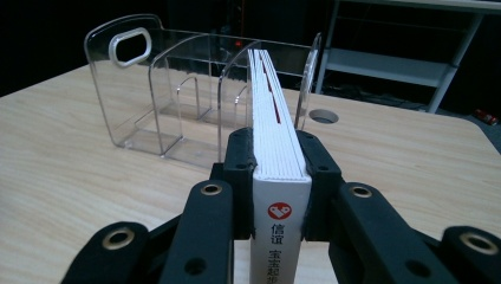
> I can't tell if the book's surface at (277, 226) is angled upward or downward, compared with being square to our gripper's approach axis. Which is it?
Downward.
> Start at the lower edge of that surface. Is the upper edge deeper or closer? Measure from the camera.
Closer.
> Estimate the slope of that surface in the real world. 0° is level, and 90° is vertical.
81 degrees.
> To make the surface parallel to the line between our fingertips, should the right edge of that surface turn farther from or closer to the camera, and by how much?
0 degrees.
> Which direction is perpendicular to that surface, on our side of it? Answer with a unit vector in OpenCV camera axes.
[0.01, 0.45, -0.89]
